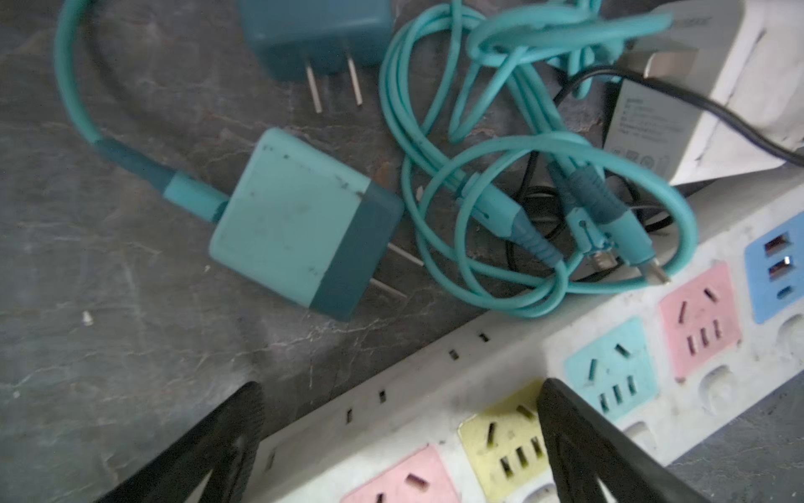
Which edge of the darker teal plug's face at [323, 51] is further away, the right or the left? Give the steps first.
Normal (right, down, forward): [0.25, 0.96, 0.13]
Result: the right edge
